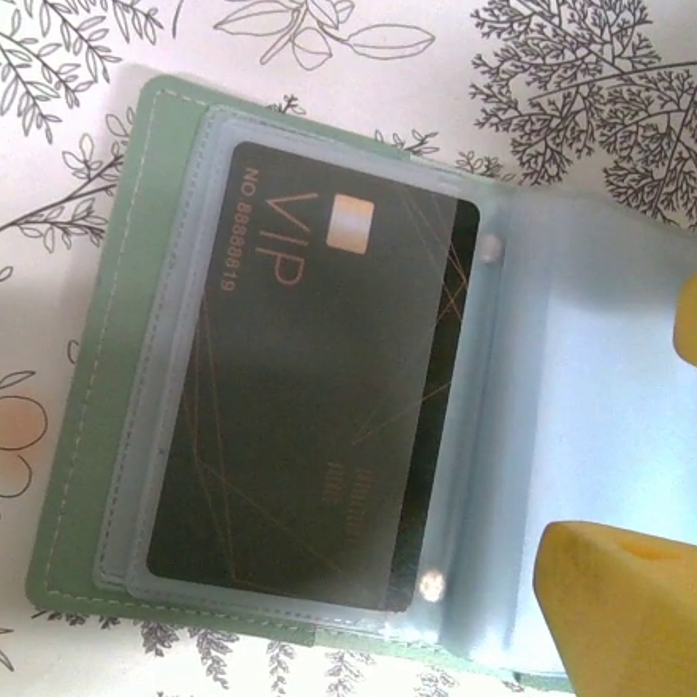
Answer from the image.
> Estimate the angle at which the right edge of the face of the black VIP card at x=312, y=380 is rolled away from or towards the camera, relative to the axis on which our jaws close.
8 deg away
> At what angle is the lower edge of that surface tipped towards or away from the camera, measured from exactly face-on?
0 deg
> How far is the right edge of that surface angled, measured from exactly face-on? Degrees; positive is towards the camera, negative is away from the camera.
-15
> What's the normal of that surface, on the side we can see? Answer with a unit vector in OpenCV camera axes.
(0.32, -0.06, -0.95)
